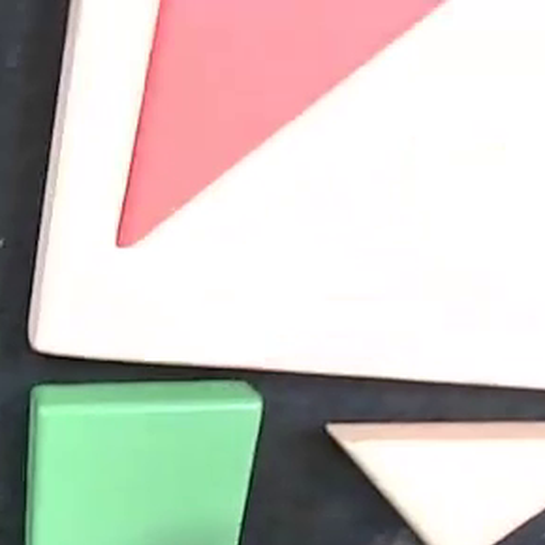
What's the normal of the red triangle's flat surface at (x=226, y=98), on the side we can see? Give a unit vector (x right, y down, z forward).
x=0.39, y=0.31, z=-0.87
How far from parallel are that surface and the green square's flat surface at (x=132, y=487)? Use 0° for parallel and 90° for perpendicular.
2 deg
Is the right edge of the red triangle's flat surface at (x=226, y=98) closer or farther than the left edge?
farther
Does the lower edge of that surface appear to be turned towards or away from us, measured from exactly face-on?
away
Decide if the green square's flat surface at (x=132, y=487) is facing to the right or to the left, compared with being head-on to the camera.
right
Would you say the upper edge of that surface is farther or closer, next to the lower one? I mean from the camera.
closer
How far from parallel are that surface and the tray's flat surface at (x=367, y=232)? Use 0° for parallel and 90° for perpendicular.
3 deg
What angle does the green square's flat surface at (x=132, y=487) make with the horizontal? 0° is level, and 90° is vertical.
1 deg
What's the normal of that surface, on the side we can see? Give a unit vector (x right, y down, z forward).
x=0.37, y=0.30, z=-0.88
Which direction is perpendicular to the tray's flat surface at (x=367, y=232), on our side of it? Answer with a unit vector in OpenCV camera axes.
x=0.39, y=0.25, z=-0.89
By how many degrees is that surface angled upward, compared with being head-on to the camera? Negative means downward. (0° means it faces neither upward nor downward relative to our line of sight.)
-14
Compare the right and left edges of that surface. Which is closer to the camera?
left
